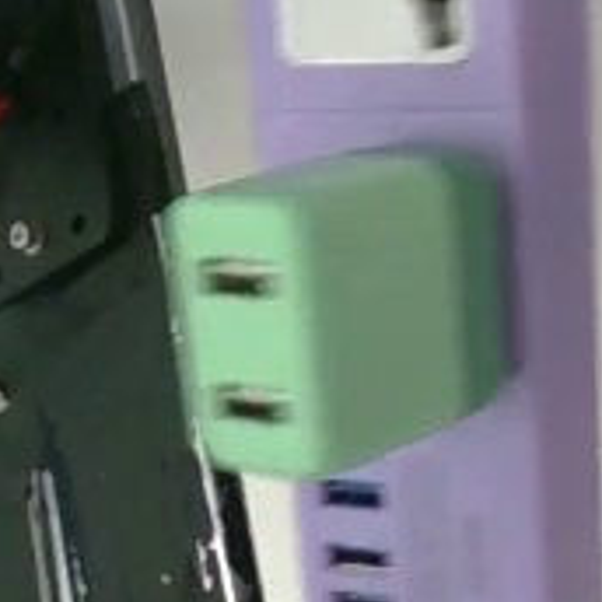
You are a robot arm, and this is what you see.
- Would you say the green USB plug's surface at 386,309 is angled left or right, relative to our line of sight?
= Right.
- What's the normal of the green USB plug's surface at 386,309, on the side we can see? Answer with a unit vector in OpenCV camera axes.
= x=0.70, y=0.03, z=-0.71
